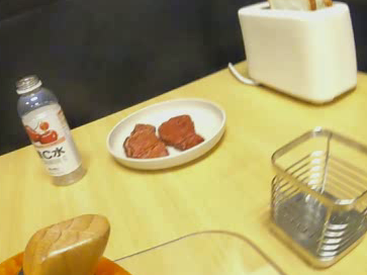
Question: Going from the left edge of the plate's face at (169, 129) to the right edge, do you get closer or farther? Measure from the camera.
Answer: closer

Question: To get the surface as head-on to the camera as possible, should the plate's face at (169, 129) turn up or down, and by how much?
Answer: turn it 60° down

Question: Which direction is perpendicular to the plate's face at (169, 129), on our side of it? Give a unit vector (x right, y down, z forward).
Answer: (-0.21, -0.83, -0.52)

